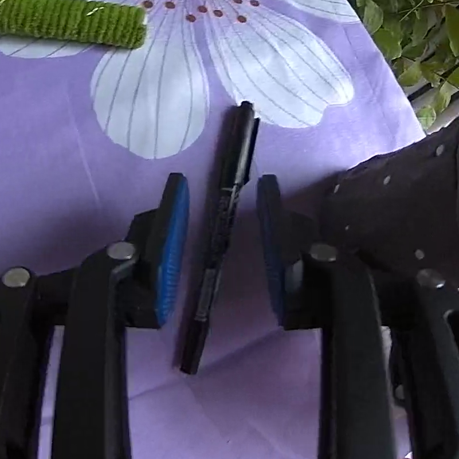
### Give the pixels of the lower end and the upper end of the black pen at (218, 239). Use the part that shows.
(185, 373) and (250, 102)

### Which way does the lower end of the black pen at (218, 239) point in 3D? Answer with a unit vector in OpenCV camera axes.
x=-0.22, y=0.97, z=-0.09

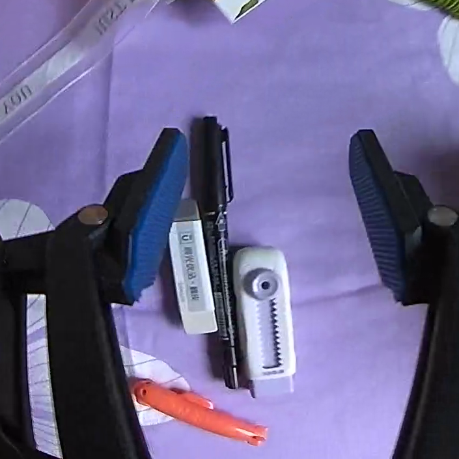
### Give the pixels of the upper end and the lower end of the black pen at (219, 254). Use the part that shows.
(212, 116) and (233, 389)

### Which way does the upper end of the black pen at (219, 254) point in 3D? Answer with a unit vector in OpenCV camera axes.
x=-0.06, y=-1.00, z=0.03

